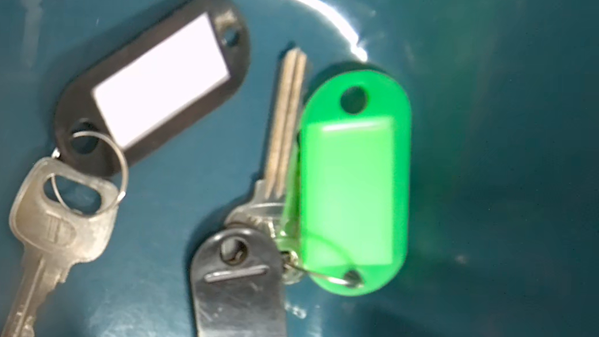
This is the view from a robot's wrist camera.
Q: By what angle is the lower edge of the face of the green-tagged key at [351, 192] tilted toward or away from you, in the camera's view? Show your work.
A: Normal (right, down, forward): (0.37, 0.00, -0.93)
Result: away from me by 3°
